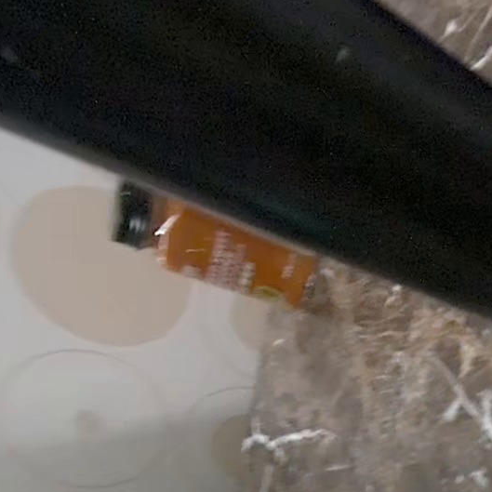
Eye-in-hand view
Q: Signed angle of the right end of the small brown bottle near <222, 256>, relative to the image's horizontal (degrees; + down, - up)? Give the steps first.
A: Ends: right <315, 291>; left <113, 214>
Result: 21
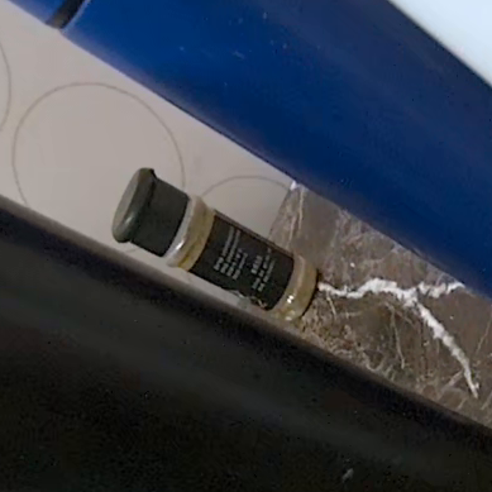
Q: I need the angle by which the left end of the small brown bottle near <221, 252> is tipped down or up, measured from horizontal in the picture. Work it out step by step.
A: Ends: left <121, 198>; right <312, 301>
Result: up by 28°
